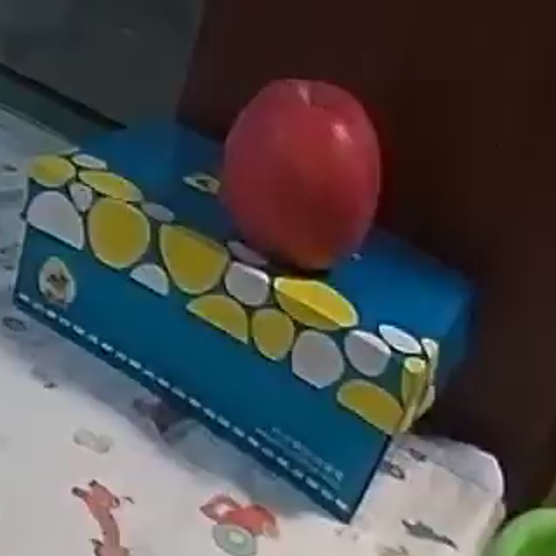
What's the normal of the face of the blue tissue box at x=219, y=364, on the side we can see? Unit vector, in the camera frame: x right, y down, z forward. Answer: (-0.39, 0.37, -0.84)
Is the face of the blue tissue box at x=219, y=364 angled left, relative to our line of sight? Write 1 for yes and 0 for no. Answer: 1
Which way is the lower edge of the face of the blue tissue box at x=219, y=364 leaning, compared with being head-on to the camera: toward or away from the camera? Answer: away
